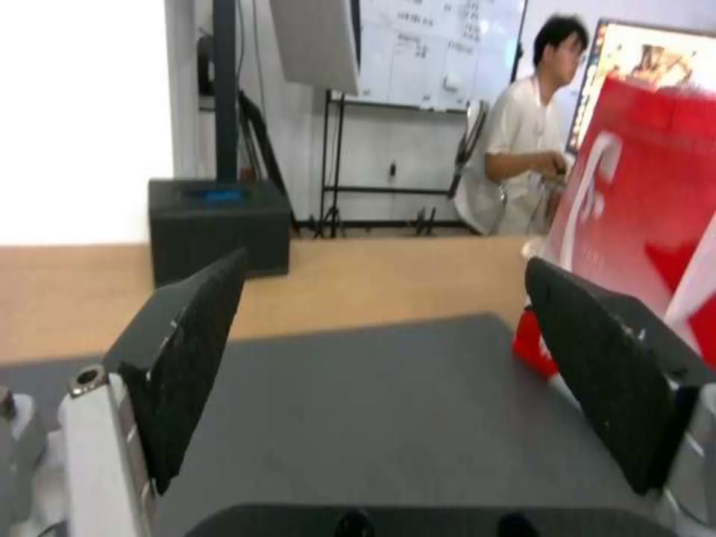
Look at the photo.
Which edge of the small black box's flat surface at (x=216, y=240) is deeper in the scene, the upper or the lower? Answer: the lower edge
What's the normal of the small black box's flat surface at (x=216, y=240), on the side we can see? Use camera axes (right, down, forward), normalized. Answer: x=0.45, y=0.40, z=-0.80
